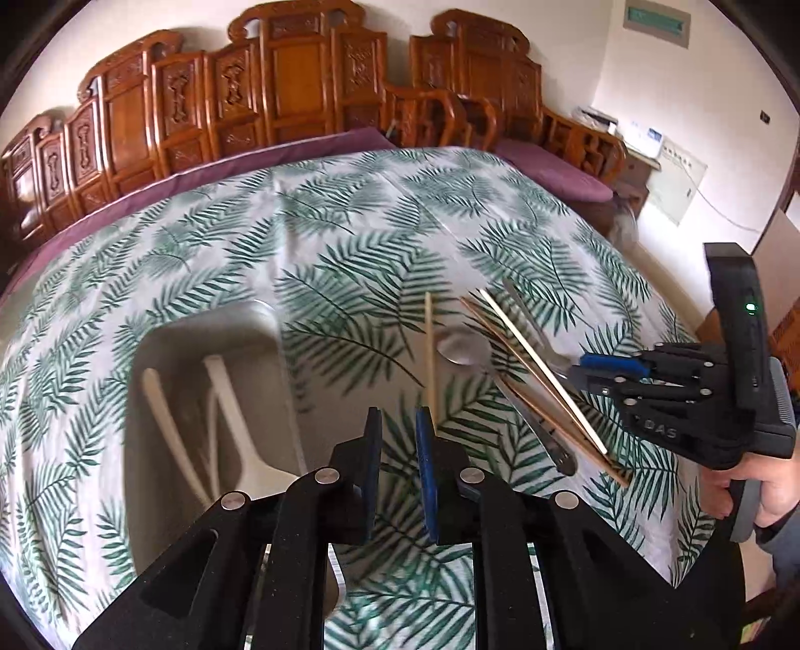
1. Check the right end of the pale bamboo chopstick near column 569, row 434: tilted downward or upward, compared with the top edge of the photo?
down
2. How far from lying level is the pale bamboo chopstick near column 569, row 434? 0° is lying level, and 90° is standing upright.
0 degrees
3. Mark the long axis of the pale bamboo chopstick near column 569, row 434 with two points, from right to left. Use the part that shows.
column 629, row 485 and column 506, row 384
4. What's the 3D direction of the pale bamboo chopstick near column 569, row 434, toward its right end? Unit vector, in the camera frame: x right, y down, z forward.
[0.72, 0.56, -0.40]
